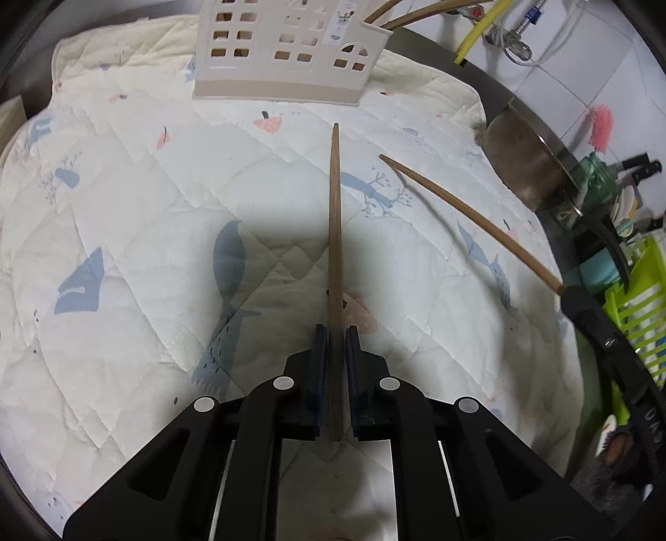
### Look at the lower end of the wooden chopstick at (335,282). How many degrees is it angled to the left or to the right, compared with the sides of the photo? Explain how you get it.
Ends: lower (335,440); upper (335,123)
Result: 0°

